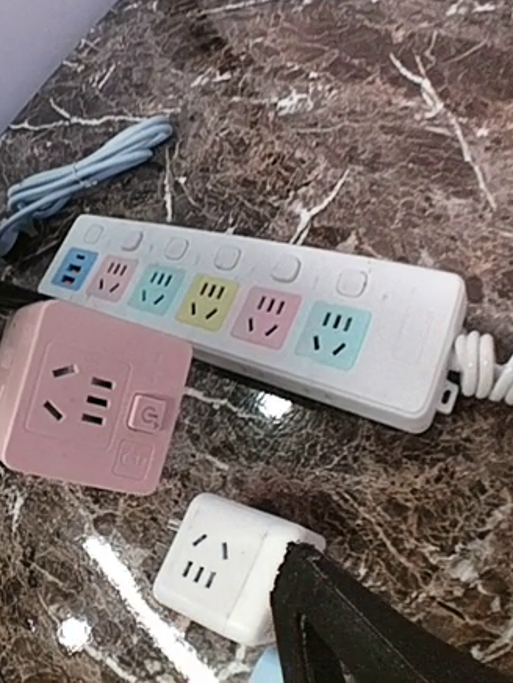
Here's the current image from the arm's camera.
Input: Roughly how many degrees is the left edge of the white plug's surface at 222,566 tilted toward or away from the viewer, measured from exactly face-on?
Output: Away by 23 deg.
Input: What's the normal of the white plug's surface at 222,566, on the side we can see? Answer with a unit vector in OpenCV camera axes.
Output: [-0.36, -0.40, -0.84]
